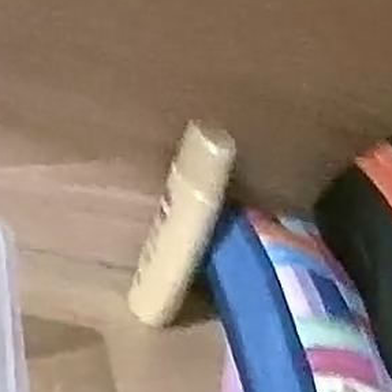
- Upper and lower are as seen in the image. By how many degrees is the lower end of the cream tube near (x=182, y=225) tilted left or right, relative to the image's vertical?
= Left by 19°.
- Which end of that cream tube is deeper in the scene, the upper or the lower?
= Lower.
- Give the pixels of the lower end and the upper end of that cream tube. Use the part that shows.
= (x=146, y=323) and (x=213, y=127)
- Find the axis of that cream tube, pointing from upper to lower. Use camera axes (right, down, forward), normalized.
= (-0.32, 0.87, 0.38)
